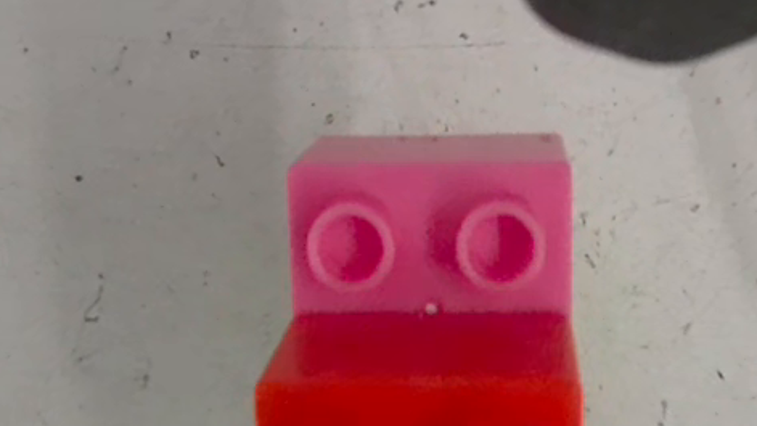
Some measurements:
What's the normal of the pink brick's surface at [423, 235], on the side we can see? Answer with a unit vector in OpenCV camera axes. [-0.08, 0.10, -0.99]
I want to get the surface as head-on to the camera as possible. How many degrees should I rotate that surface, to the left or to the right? turn it right by 2°
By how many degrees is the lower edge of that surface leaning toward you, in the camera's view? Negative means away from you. -7
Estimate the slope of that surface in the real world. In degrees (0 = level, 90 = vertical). 9°
